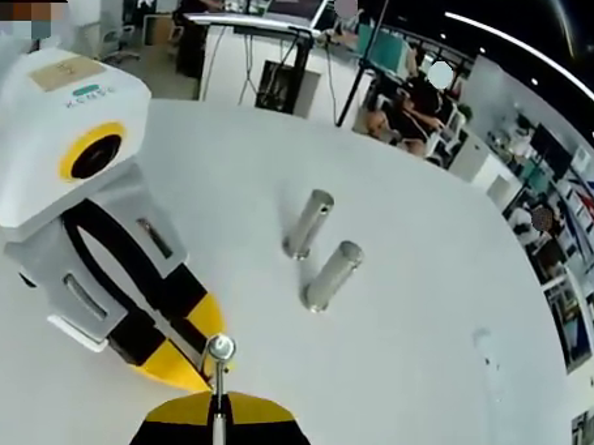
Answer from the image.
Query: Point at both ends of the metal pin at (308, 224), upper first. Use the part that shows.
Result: (326, 192) and (290, 257)
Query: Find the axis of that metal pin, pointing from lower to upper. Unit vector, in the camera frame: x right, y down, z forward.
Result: [0.38, -0.70, -0.60]
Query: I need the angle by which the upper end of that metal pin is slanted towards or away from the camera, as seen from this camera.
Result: towards by 37°
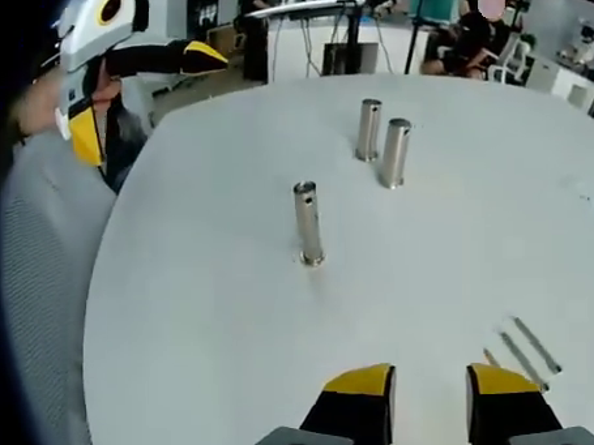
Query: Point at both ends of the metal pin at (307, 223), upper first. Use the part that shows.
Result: (303, 181) and (313, 266)
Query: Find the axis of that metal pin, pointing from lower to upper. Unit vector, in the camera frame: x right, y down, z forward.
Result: [-0.12, -0.74, -0.66]
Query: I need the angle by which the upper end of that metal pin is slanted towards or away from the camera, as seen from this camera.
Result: towards by 43°
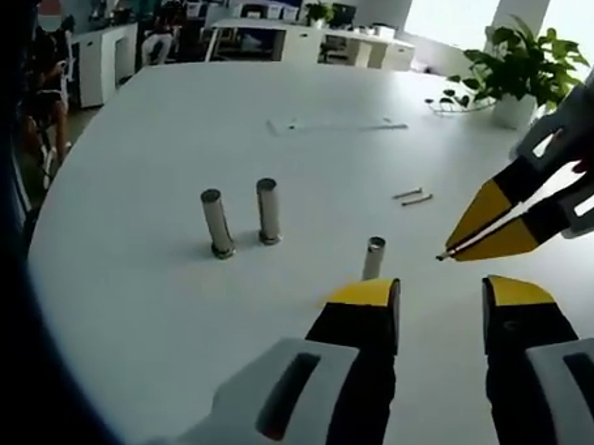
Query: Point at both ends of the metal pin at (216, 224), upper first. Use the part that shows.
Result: (208, 189) and (227, 258)
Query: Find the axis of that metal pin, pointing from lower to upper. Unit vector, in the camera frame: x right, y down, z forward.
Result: [-0.04, -0.76, -0.65]
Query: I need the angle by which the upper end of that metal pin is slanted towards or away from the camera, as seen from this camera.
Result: towards by 40°
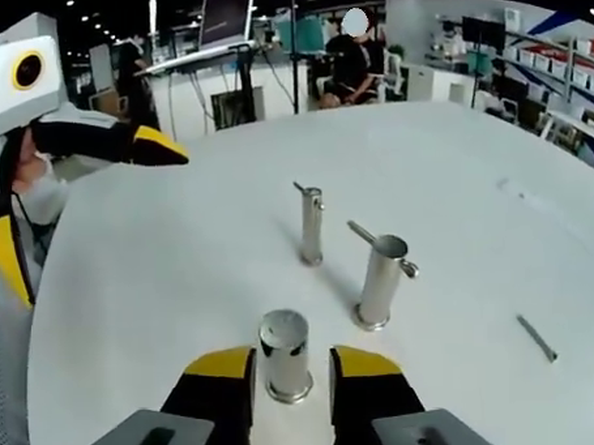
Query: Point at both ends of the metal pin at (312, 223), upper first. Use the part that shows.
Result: (312, 182) and (311, 265)
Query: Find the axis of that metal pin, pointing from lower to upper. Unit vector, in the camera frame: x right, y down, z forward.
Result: [-0.02, -0.81, -0.59]
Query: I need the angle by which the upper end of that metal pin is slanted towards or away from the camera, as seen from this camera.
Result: towards by 37°
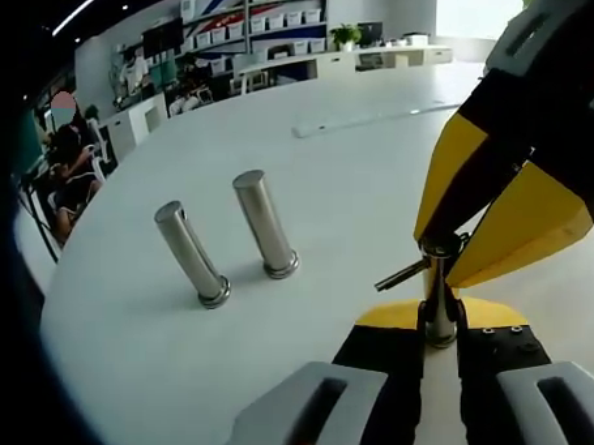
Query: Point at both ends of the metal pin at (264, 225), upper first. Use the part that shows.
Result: (246, 171) and (287, 276)
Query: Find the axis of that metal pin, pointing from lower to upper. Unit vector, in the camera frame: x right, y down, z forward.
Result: [-0.25, -0.78, -0.57]
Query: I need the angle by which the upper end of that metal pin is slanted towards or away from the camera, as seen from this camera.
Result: towards by 34°
